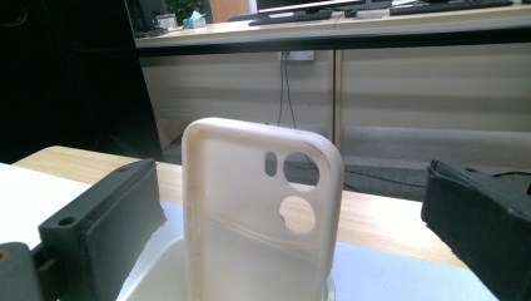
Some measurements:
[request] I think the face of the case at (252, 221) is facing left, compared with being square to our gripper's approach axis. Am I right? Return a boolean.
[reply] True
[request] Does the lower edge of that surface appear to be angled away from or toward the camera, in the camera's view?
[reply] Away from the camera
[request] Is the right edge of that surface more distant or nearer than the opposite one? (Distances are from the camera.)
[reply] Nearer
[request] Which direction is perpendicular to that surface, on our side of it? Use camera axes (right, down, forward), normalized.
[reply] (-0.46, 0.22, -0.86)
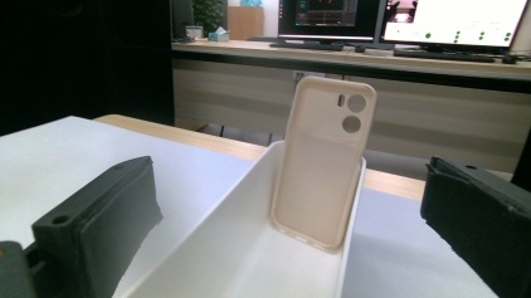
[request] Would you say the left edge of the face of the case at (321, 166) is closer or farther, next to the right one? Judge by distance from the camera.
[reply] Farther
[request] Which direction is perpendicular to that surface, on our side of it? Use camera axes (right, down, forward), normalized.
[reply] (-0.45, 0.06, -0.89)
